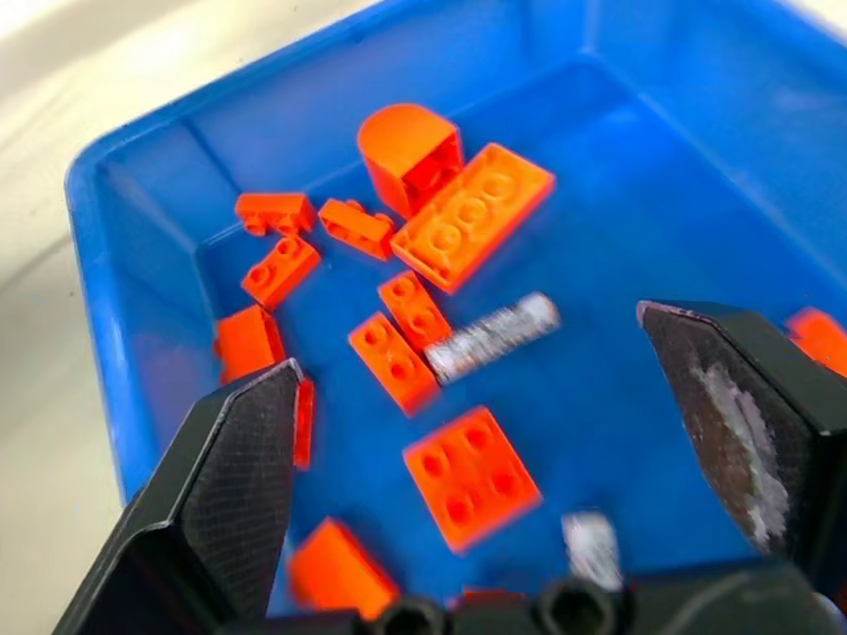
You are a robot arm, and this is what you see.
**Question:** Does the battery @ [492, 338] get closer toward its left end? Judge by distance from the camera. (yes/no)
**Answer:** Yes.

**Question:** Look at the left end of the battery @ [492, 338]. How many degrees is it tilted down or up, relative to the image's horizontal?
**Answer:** Down by 26 degrees.

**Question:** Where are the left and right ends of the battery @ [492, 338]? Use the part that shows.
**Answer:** [431, 368] and [555, 307]

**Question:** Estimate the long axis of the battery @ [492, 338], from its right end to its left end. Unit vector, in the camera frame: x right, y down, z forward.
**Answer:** [-0.90, 0.43, -0.10]

